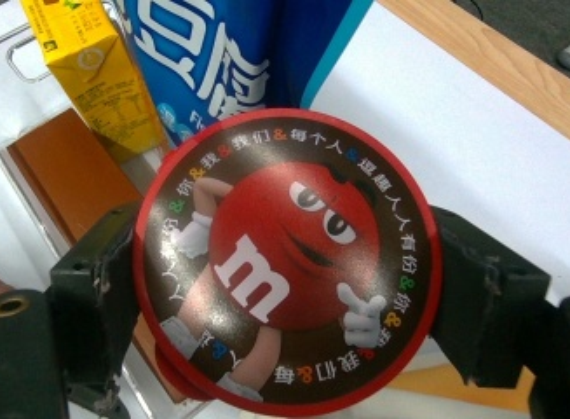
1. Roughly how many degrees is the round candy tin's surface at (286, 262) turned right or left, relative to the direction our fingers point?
2 deg left
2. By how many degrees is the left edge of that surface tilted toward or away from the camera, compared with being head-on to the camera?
6 deg toward
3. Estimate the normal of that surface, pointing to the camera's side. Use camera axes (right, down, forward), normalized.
x=0.10, y=-0.18, z=-0.98
